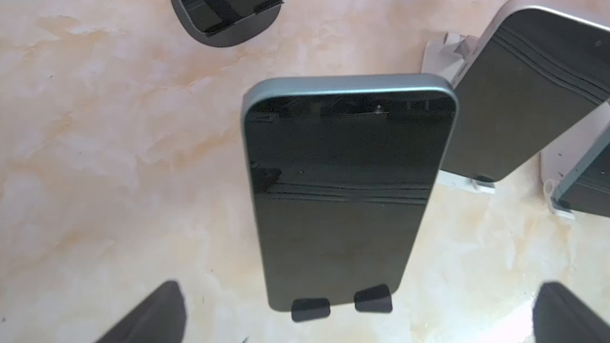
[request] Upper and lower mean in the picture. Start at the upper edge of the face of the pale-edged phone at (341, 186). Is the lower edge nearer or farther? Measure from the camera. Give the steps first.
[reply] Normal (right, down, forward): [0.06, 0.79, -0.61]
Result: Farther.
